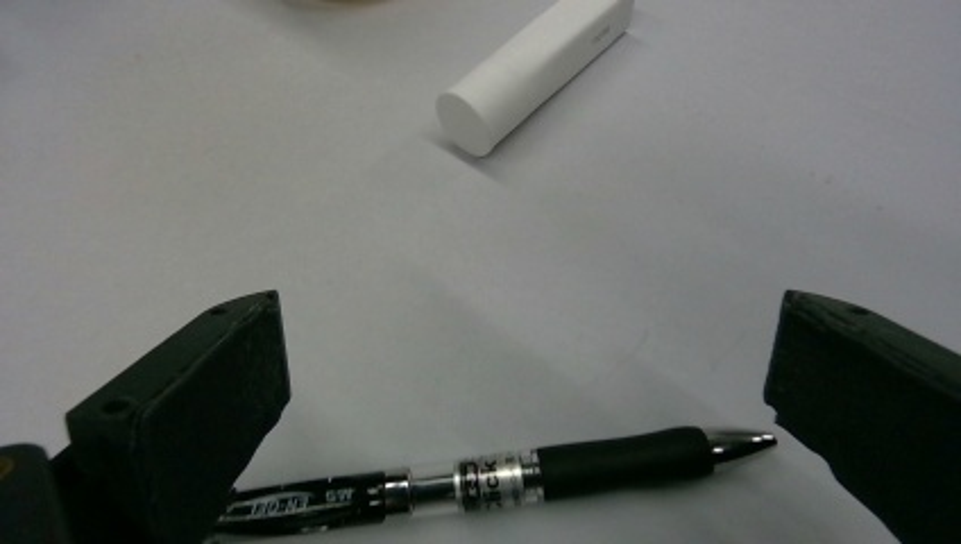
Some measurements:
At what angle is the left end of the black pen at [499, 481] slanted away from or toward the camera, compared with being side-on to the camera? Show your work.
Ends: left [216, 520]; right [776, 440]
Axis, right to left (right, down, forward): x=-0.99, y=0.16, z=0.03
Result: 4 degrees away
